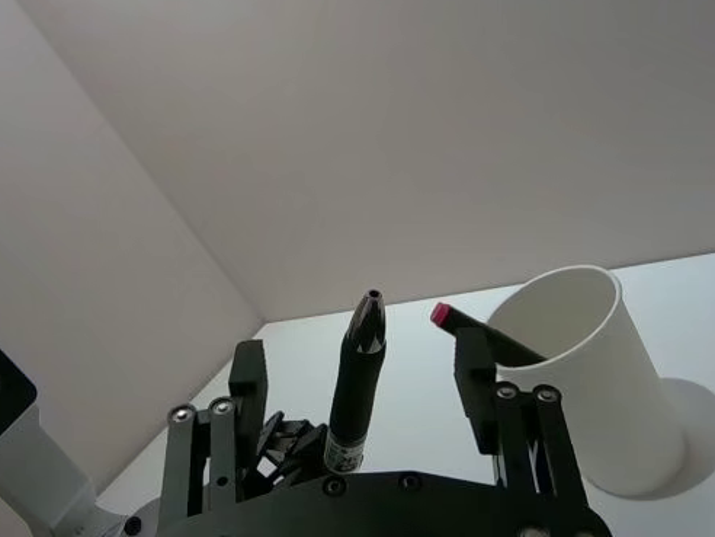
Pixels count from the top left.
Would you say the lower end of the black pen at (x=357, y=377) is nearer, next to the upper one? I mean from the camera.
no
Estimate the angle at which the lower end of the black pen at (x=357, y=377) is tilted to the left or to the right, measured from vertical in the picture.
12° left
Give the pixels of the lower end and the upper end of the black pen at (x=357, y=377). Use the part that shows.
(x=337, y=472) and (x=376, y=290)
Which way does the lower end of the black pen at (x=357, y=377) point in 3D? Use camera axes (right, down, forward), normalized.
[-0.15, 0.78, 0.60]
